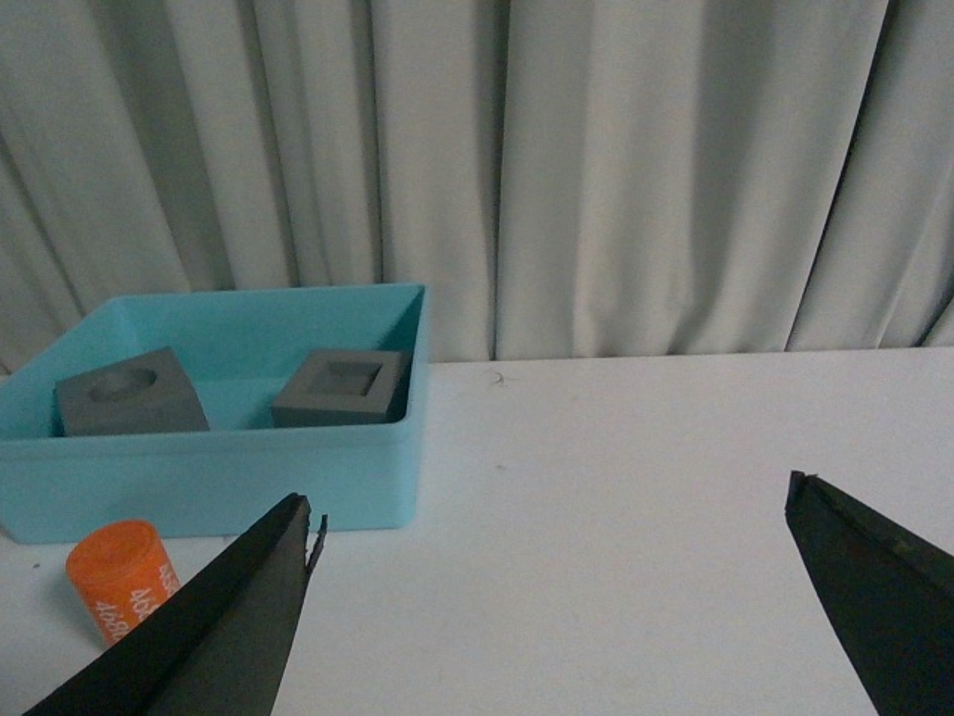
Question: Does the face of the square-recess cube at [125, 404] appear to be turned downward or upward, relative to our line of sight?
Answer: up

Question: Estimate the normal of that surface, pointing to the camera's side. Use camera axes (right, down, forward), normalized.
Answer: [-0.03, -0.85, -0.52]

